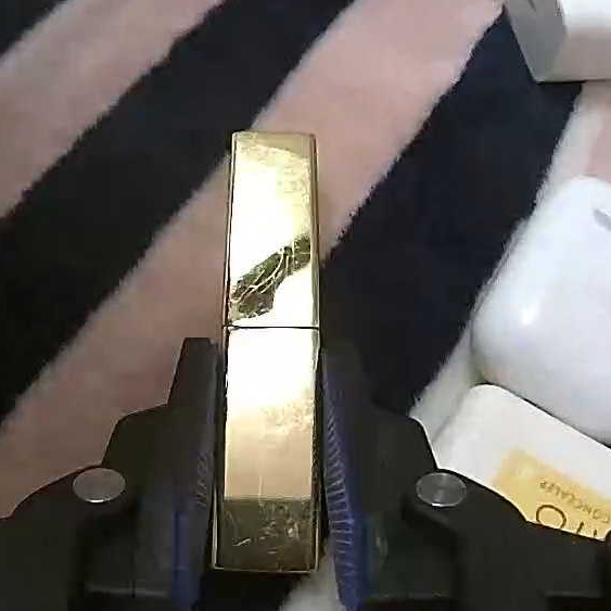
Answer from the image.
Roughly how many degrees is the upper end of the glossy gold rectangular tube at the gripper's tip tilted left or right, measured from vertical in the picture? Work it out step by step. Ends: upper 276,133; lower 262,572
Result: Right by 2 degrees
